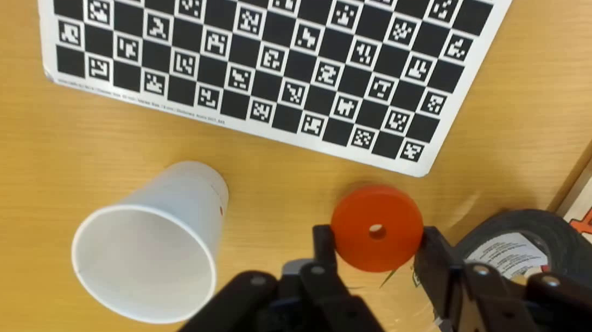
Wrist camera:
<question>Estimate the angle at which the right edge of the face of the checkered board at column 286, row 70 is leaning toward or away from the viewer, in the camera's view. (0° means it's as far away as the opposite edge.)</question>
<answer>5 deg toward</answer>
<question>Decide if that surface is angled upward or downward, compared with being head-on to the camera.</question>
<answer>down</answer>
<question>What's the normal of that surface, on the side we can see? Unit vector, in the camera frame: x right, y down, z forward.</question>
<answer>(-0.07, 0.45, -0.89)</answer>
